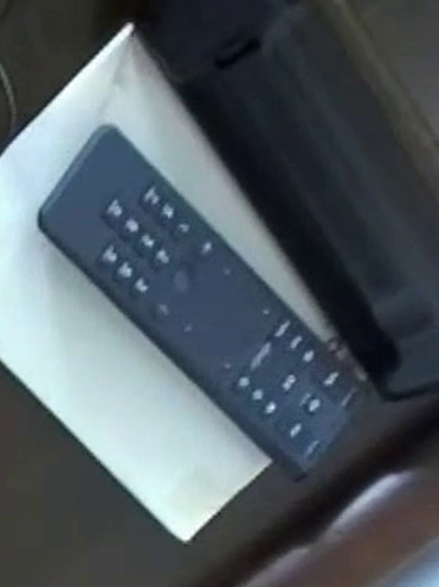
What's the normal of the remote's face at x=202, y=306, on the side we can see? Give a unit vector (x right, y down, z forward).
x=0.64, y=0.07, z=-0.77

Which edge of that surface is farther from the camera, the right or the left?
Right

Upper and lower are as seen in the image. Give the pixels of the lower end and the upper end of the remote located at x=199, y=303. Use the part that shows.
x=338, y=452 and x=67, y=159

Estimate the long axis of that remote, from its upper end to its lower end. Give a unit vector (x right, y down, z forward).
x=0.55, y=0.65, z=0.52

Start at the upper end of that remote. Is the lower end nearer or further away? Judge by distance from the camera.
Further away

